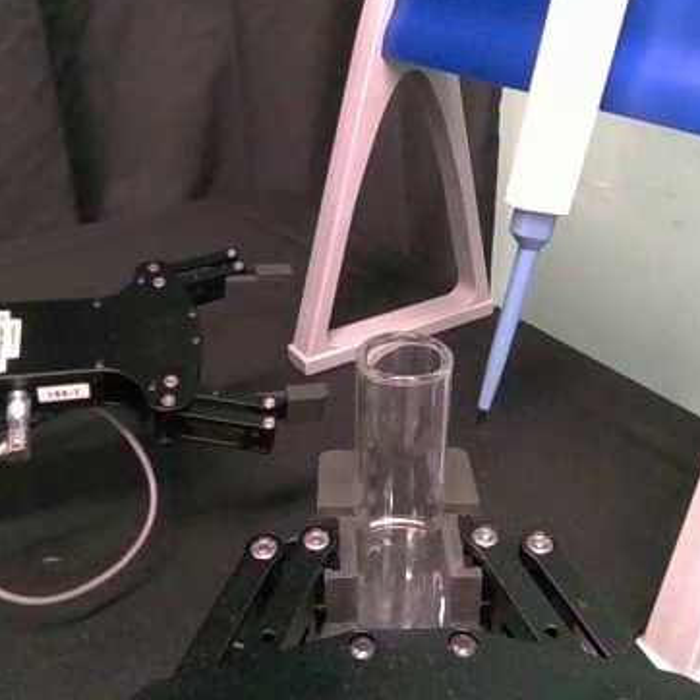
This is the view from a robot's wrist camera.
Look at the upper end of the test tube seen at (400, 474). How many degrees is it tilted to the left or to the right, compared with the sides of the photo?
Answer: 2 deg right
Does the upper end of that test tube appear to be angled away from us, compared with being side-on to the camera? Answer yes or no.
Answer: no
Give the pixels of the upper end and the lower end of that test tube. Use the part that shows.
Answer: (404, 333) and (396, 629)
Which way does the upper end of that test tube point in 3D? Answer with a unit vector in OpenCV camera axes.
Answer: x=0.02, y=-0.96, z=-0.29
